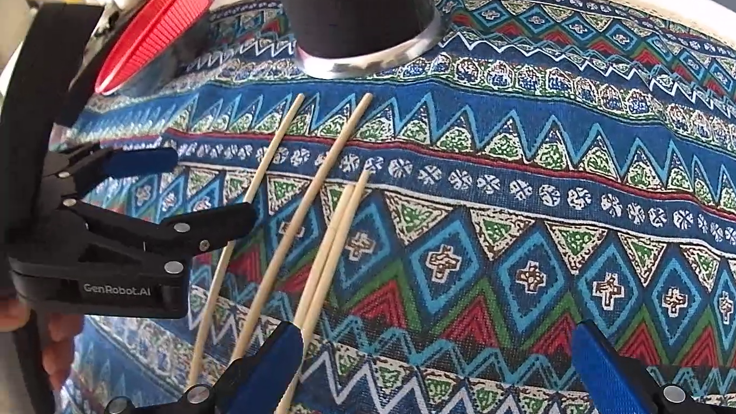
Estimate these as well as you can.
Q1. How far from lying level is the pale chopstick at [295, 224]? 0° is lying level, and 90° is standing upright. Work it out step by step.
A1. Ends: upper [371, 93]; lower [235, 363]
Axis, lower to upper (right, down, forward): [0.39, -0.84, 0.38]
Up: [-0.25, -0.48, -0.84]
Result: 1 degree

